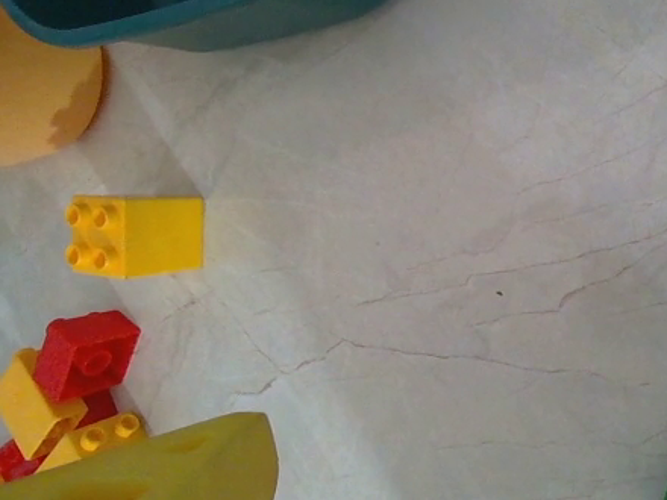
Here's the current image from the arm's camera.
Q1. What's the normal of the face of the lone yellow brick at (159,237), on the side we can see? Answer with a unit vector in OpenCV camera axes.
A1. (0.81, 0.10, -0.58)

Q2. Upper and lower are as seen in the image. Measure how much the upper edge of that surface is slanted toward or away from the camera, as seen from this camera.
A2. toward by 7 degrees

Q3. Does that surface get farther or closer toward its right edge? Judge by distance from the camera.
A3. farther

